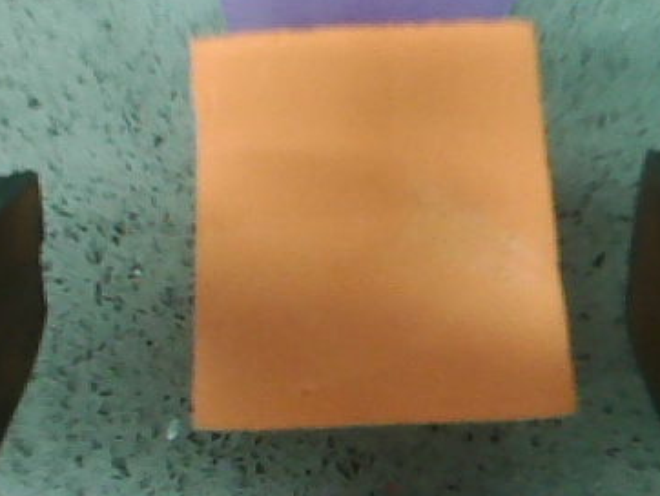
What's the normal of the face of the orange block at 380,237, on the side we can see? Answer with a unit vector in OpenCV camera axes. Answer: x=-0.04, y=-0.16, z=-0.99
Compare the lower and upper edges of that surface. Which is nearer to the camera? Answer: lower
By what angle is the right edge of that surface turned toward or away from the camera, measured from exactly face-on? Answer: 0 deg
